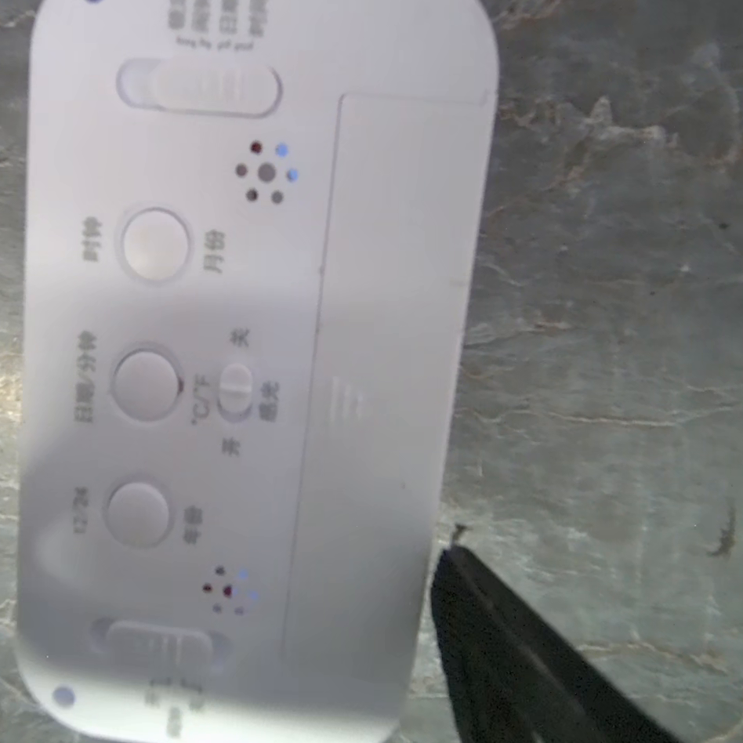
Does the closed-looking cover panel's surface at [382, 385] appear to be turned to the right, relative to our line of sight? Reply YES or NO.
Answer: YES
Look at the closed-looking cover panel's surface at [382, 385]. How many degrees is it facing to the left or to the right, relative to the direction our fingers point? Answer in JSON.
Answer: {"direction": "left", "degrees": 4}
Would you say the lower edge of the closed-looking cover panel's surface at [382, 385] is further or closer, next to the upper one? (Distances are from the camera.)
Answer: Further
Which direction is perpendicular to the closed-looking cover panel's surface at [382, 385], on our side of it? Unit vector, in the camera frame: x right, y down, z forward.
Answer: (0.23, 0.27, -0.94)
